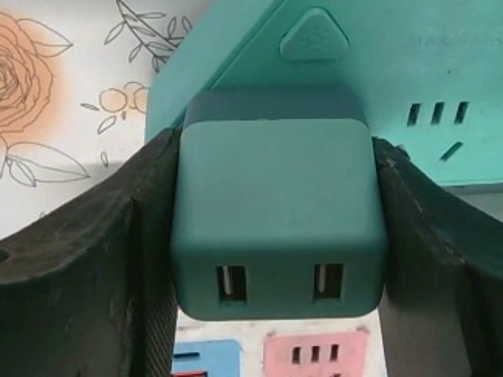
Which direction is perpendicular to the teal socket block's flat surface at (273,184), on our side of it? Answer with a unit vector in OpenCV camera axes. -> [-0.04, -0.62, -0.78]
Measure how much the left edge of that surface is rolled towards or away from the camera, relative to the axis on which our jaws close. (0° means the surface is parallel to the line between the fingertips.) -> 0°
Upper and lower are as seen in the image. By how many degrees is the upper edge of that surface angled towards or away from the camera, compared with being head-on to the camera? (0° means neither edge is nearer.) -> Away by 39°
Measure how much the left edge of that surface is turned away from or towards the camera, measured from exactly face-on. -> Away by 1°
